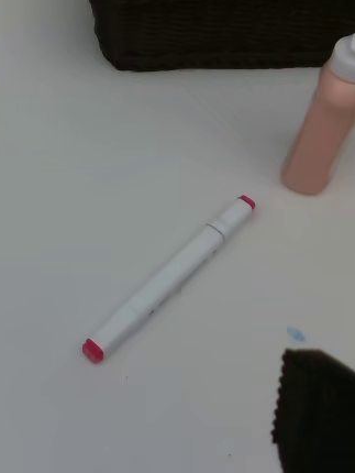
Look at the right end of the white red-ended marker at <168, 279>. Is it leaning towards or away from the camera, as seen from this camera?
Away

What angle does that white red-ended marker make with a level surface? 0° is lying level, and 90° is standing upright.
1°

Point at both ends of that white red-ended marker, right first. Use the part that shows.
<251, 199> and <87, 358>

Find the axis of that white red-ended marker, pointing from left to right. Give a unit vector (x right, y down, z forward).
[0.62, -0.59, 0.51]

